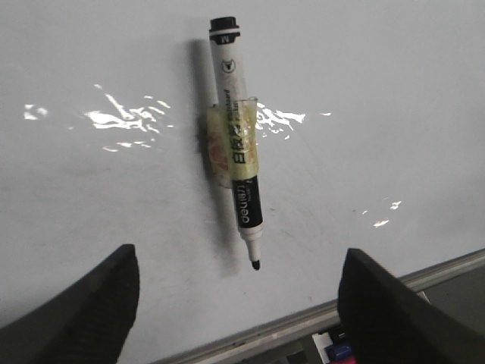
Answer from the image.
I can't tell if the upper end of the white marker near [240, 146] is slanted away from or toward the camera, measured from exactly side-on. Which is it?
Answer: toward the camera
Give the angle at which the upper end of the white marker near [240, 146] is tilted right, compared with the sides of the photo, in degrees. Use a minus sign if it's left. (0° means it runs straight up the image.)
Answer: -8
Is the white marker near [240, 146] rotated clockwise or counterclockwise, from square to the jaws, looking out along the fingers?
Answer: counterclockwise
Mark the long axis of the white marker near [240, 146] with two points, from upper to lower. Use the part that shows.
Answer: [223, 17] and [256, 269]
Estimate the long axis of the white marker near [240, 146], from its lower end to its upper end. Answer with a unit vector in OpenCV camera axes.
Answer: (-0.13, -0.94, -0.32)
